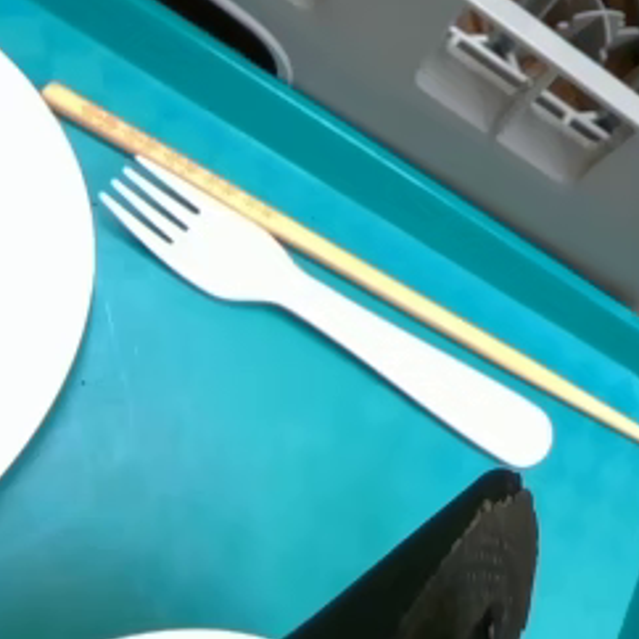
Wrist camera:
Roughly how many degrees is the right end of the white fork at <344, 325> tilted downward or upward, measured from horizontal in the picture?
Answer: 32 deg downward
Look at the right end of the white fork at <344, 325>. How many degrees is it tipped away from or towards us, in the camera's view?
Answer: 4 deg away from us
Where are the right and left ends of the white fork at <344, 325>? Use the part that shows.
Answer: <548, 450> and <111, 180>
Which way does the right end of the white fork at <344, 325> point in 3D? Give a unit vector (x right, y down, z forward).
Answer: (0.83, 0.56, 0.04)
